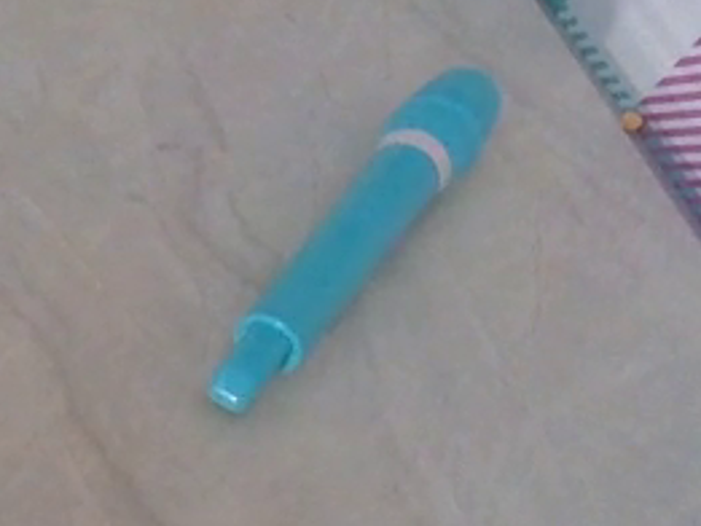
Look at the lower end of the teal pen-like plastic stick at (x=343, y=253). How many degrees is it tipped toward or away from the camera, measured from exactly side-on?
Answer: 46 degrees toward
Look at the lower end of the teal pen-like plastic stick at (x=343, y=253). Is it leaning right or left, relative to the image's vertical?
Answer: left
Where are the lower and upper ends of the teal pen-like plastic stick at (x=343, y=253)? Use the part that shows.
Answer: (x=220, y=407) and (x=486, y=74)
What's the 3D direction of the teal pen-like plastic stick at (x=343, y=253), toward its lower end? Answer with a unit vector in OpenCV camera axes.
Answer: [-0.42, 0.58, -0.70]
